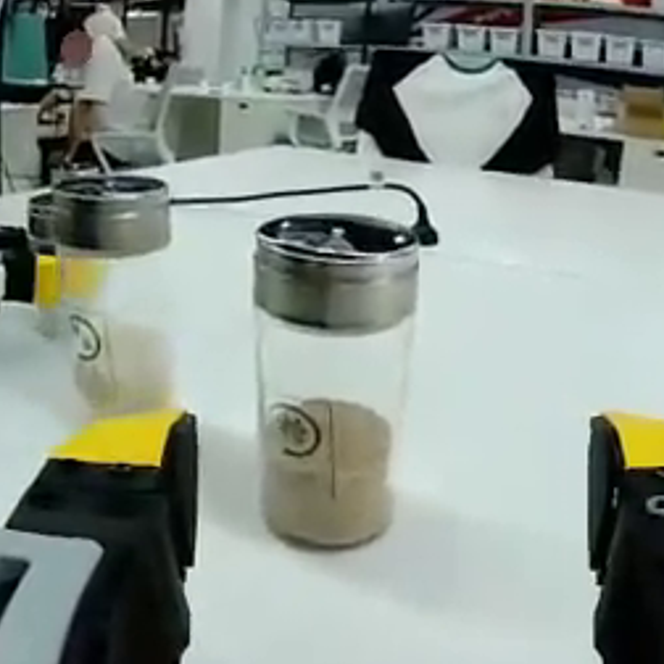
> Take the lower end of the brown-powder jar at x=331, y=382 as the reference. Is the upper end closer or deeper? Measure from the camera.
closer
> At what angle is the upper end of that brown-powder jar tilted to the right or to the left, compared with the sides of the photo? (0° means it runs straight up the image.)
right by 4 deg
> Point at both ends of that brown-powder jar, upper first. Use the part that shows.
x=343, y=213 and x=322, y=549
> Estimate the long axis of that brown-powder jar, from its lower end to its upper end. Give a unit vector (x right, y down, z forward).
(0.06, -0.91, -0.41)
